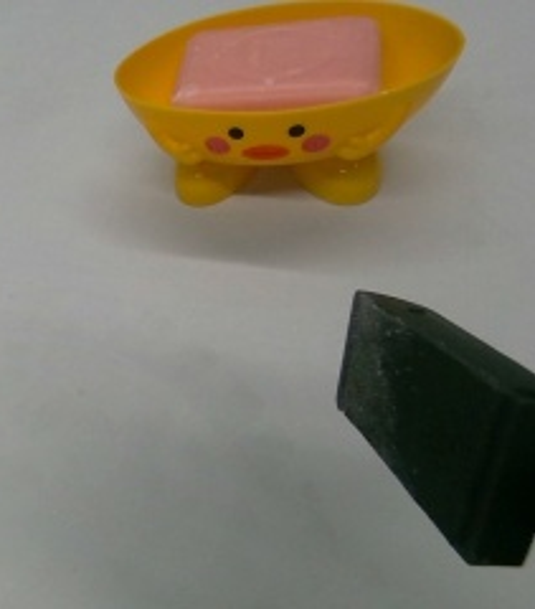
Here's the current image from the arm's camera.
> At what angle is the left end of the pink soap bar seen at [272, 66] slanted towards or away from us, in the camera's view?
6 degrees away
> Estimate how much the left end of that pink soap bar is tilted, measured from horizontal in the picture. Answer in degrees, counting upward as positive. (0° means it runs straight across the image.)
-3
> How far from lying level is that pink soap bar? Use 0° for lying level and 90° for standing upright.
1 degree
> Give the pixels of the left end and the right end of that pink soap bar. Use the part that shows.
[172, 71] and [381, 60]
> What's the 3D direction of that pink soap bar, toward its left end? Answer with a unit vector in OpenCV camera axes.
(-0.99, -0.10, 0.08)
